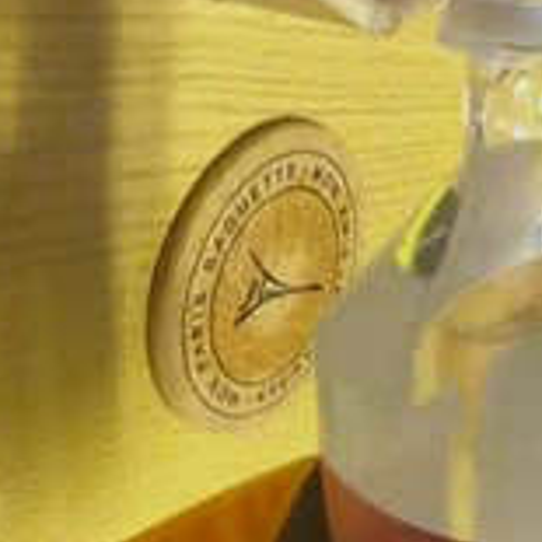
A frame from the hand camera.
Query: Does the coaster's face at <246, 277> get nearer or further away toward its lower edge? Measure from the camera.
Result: Further away.
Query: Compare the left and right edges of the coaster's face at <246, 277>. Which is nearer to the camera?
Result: Left.
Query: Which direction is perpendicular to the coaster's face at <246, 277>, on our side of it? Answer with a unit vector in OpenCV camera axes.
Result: [0.80, 0.20, -0.57]
